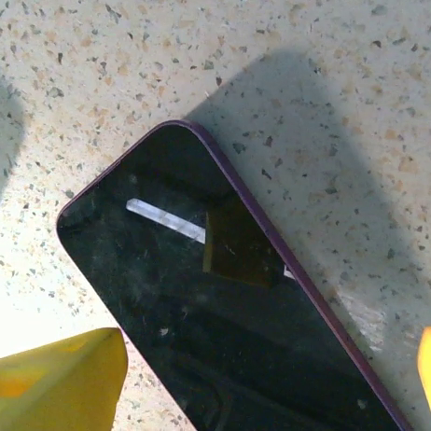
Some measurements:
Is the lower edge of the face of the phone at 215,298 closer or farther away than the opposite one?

farther away

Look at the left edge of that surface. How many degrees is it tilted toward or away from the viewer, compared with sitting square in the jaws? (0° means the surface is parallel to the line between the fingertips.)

away from the viewer by 14°

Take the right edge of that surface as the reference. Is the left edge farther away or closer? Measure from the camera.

farther away

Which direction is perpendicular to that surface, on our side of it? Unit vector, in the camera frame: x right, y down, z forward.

[-0.38, 0.26, -0.89]

